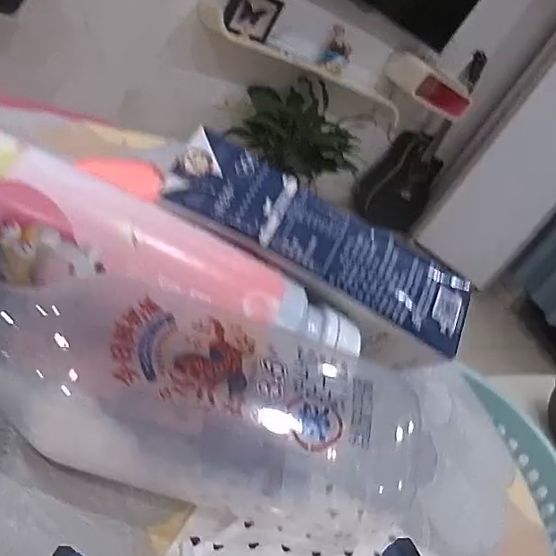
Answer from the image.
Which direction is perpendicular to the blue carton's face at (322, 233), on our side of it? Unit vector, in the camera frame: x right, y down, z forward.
[0.30, -0.23, -0.92]

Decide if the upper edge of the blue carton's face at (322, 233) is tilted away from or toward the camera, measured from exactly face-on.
Away

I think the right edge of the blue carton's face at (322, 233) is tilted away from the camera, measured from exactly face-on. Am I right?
Yep

